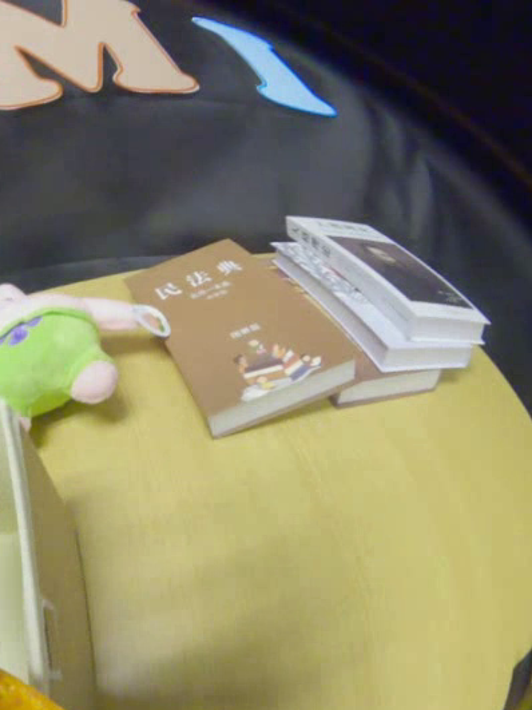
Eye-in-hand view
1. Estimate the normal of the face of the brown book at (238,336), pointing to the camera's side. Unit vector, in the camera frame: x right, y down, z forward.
(-0.12, -0.69, -0.72)
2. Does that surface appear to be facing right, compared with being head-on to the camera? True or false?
false
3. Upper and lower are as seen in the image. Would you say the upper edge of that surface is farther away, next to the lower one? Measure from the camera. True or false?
true
